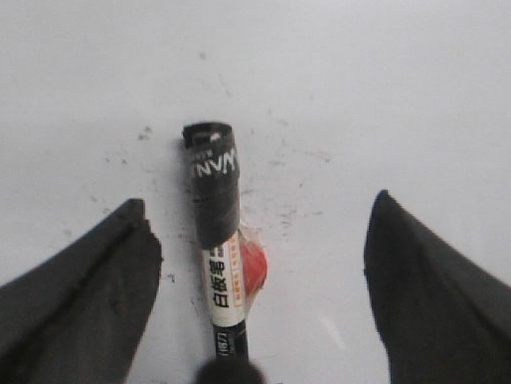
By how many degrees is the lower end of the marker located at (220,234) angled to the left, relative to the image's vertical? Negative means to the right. -7
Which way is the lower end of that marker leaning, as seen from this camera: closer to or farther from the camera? Farther.
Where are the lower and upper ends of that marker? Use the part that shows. (234,360) and (206,122)
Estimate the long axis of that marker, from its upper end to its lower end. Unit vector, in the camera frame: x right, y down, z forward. x=0.09, y=0.91, z=0.39
